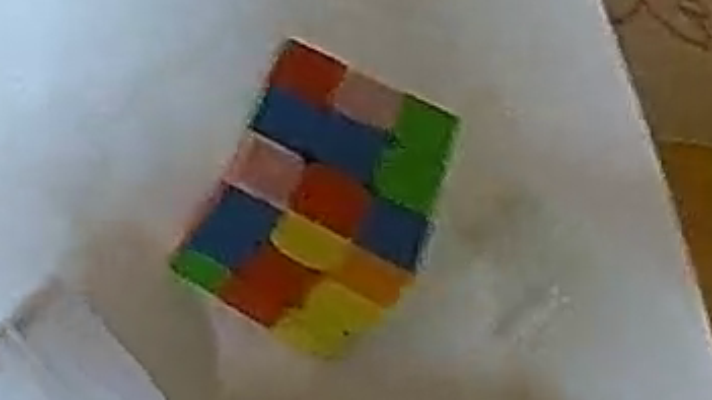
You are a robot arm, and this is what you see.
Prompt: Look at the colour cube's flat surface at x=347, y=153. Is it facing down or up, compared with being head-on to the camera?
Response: Up

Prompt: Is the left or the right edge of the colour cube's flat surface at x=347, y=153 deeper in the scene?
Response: Right

